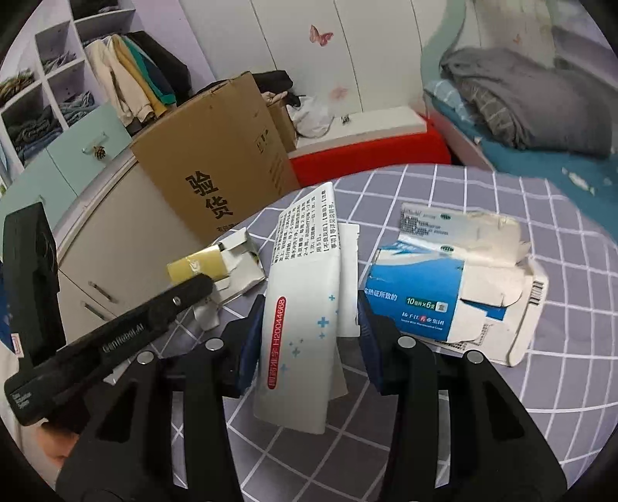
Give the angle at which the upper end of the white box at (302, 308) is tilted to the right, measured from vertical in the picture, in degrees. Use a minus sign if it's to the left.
5
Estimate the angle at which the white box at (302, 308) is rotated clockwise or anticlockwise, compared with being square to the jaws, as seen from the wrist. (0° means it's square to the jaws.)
clockwise by 6 degrees
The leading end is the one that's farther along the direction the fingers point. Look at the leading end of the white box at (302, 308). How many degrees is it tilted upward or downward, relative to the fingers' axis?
upward by 47 degrees
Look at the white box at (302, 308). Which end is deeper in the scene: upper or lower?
the upper end
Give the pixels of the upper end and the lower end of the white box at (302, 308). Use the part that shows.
(314, 181) and (291, 432)
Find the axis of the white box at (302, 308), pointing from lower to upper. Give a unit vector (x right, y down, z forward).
x=0.08, y=-0.90, z=0.43
